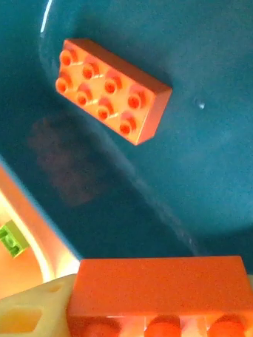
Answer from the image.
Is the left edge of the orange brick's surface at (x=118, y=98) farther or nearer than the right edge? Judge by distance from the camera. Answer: farther
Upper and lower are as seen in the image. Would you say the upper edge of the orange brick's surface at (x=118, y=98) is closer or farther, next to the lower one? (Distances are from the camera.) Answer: closer
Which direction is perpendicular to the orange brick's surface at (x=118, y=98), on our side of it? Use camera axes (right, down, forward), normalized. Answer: [-0.53, 0.32, -0.79]
